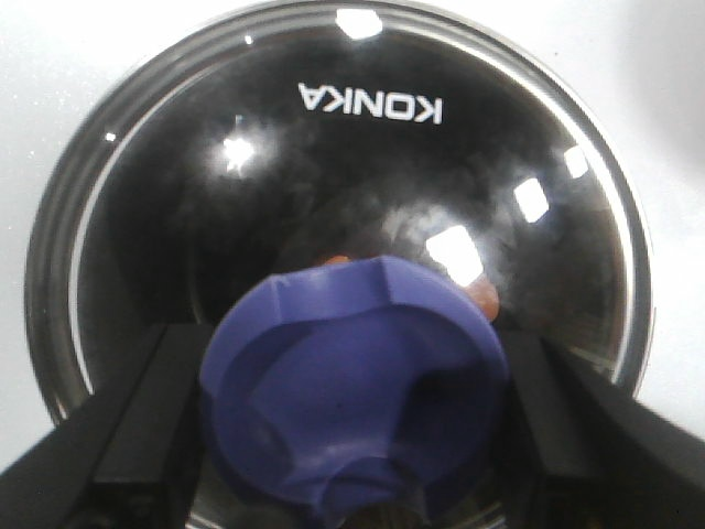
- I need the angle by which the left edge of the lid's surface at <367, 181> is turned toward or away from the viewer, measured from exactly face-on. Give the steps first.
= Normal (right, down, forward): x=0.03, y=0.10, z=-0.99
Result: 4° toward
